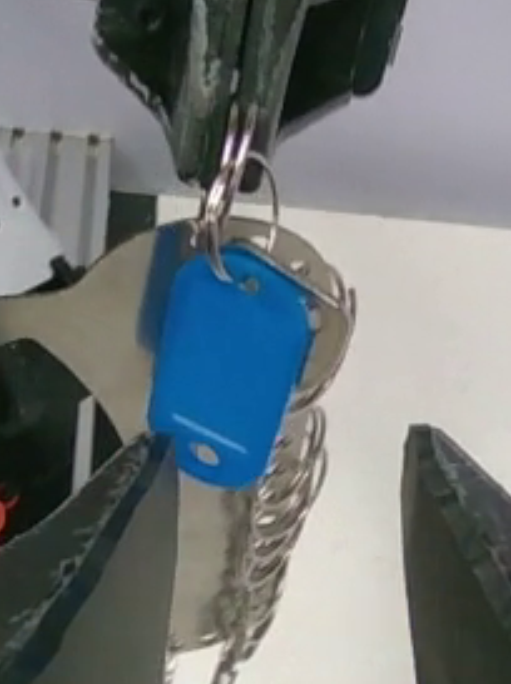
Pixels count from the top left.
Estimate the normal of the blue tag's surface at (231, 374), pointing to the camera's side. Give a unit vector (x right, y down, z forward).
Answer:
(-0.08, 0.28, -0.96)
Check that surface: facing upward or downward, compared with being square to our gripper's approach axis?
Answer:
Up.
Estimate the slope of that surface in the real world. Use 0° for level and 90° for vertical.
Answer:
59 deg.
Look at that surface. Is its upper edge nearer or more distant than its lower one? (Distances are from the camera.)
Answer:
Nearer.
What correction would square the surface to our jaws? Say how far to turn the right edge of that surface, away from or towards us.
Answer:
Turn it away from us by 2 deg.
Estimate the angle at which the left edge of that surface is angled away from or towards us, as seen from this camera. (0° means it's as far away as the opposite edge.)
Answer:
Away by 6 deg.
